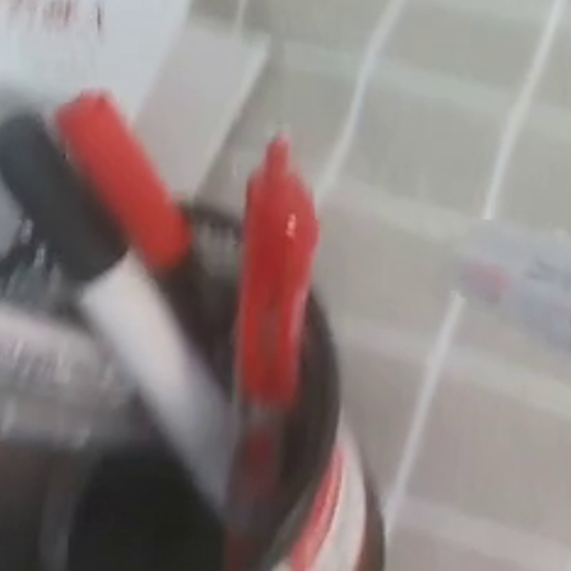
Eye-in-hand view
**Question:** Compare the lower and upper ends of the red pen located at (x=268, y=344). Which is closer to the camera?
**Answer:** upper

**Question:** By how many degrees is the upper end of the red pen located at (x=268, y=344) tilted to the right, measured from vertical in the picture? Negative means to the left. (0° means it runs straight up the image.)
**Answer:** 5

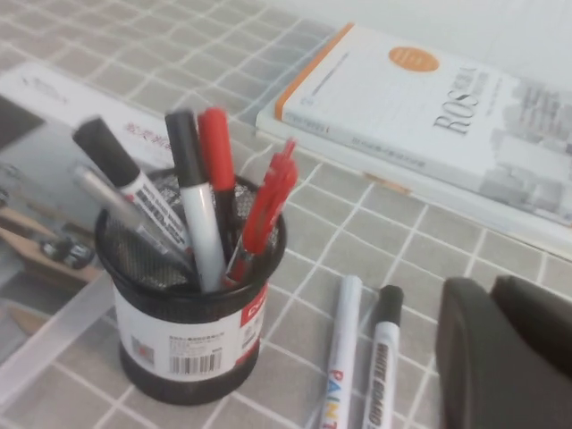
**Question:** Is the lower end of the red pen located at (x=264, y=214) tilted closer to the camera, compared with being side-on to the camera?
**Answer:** no

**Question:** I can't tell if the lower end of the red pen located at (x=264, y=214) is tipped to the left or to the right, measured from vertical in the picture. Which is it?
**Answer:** left

